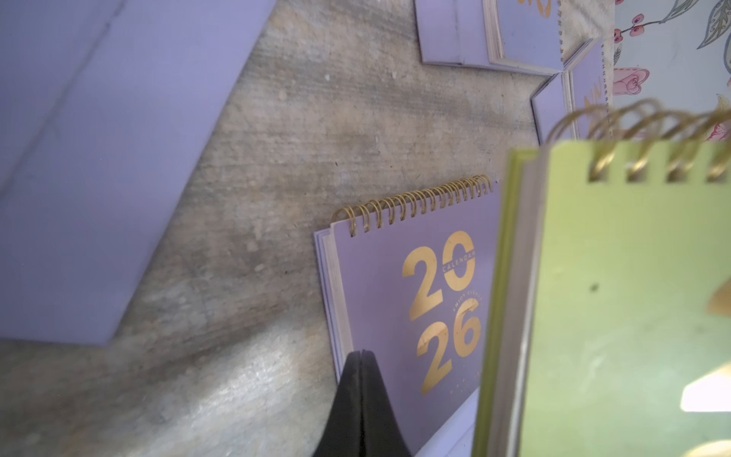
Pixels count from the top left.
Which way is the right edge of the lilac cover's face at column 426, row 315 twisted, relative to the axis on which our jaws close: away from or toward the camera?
away from the camera
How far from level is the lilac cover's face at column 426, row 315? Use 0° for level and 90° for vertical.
2 degrees
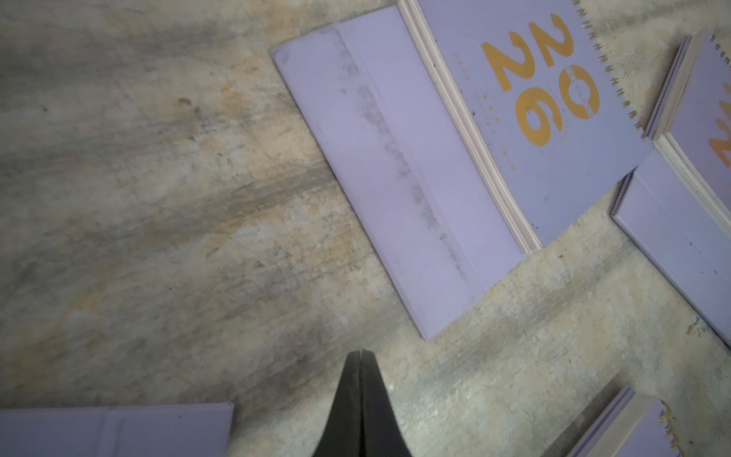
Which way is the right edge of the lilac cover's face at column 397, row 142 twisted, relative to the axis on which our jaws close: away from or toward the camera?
away from the camera
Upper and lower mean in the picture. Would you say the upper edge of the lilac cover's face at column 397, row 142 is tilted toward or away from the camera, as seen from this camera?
away from the camera
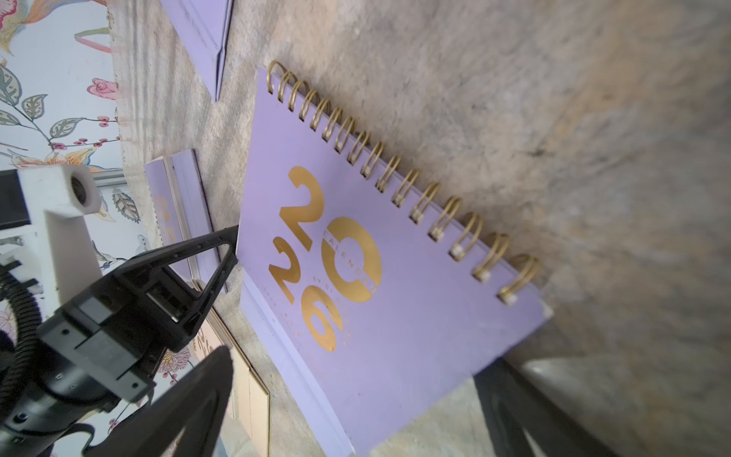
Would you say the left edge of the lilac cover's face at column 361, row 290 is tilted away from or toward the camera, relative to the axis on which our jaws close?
away from the camera
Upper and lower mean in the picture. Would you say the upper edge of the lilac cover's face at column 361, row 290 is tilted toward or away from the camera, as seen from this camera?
toward the camera
